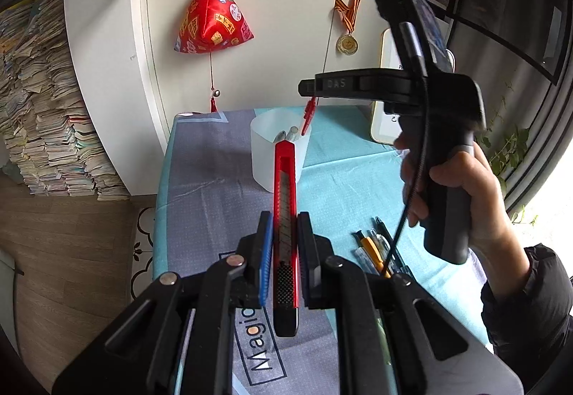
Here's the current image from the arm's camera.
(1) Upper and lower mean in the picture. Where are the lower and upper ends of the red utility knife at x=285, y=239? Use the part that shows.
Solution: x=286, y=336 and x=285, y=140
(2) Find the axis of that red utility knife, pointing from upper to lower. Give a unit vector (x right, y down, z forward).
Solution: (0.01, 0.91, -0.41)
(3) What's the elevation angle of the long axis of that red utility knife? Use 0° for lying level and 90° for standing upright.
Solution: 12°
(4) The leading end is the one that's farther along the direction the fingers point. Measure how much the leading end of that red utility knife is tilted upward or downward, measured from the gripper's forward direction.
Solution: 41° up
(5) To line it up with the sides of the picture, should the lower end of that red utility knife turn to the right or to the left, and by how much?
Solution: 0°
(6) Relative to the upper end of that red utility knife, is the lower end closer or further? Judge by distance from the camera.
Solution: Closer
